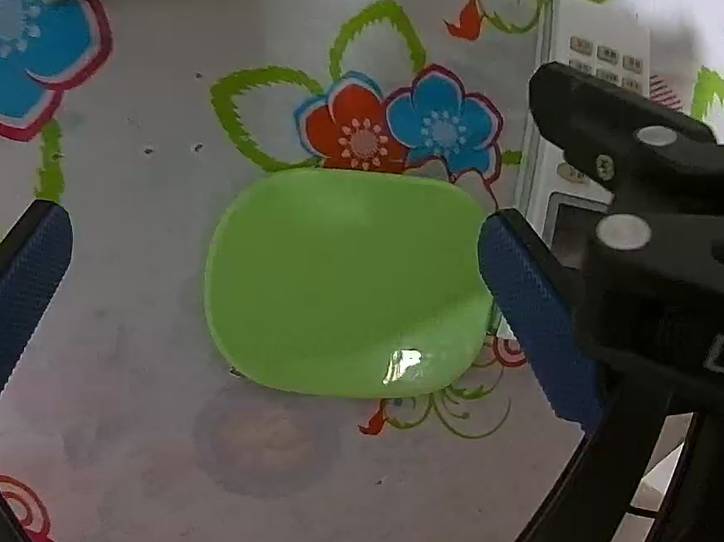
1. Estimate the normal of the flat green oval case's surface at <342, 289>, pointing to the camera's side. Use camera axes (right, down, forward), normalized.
(0.14, 0.07, -0.99)
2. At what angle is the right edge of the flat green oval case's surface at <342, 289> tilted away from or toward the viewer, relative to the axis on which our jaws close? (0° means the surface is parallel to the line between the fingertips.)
3 degrees toward the viewer
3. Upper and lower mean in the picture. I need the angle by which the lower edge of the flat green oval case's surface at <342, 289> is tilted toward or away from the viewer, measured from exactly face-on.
6 degrees away from the viewer
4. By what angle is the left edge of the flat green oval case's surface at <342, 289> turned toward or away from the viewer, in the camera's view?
6 degrees toward the viewer
